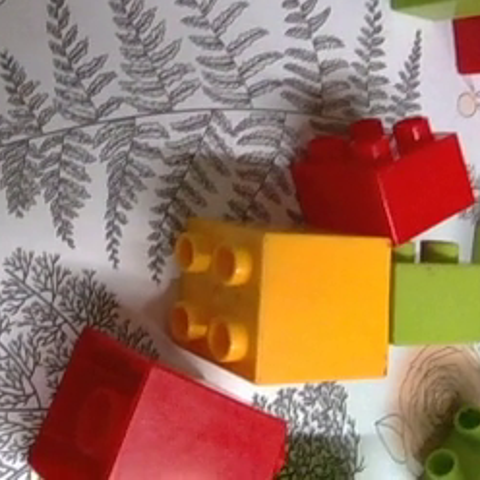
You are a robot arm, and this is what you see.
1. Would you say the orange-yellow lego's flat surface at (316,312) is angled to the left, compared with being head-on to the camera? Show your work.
Normal (right, down, forward): (0.56, 0.12, -0.82)
Result: Nope
